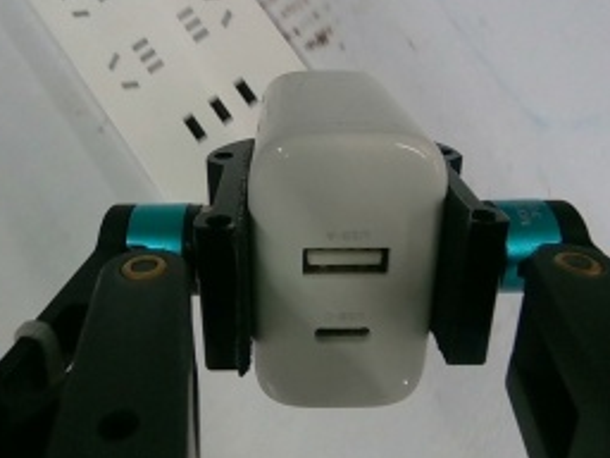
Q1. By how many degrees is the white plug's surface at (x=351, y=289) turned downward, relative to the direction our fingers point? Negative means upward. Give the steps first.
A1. Normal (right, down, forward): [0.07, 0.41, -0.91]
Fingers: [-0.05, -0.39, 0.92]
Result: 1

